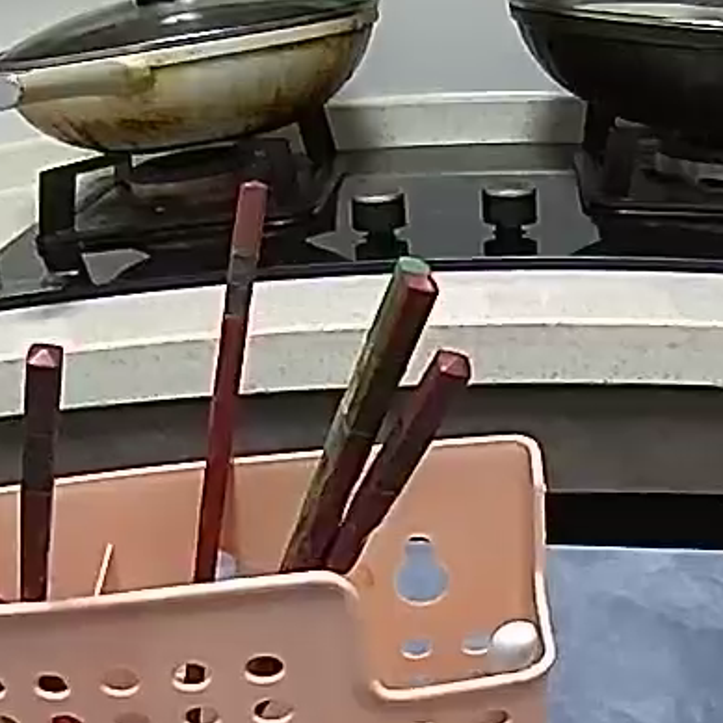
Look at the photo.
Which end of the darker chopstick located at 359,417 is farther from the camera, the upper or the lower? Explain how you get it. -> Ends: upper 424,262; lower 297,574
Axis, lower to upper (right, down, forward): (0.31, -0.81, -0.50)
Result: lower
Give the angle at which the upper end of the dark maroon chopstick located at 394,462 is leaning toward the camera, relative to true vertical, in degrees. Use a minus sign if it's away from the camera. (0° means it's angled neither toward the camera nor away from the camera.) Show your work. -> Ends: upper 457,352; lower 331,572
Axis, lower to upper (right, down, forward): (0.33, -0.68, -0.66)
Up: (-0.09, -0.92, -0.37)
Result: 23
